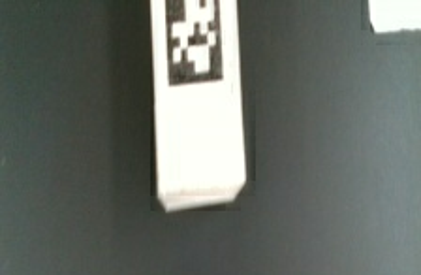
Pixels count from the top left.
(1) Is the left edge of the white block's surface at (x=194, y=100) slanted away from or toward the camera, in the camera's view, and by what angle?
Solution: 1 degree toward
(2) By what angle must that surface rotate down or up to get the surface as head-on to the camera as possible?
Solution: turn it 18 degrees down
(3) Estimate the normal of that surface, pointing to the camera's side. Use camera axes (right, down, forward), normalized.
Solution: [0.06, -0.25, -0.97]
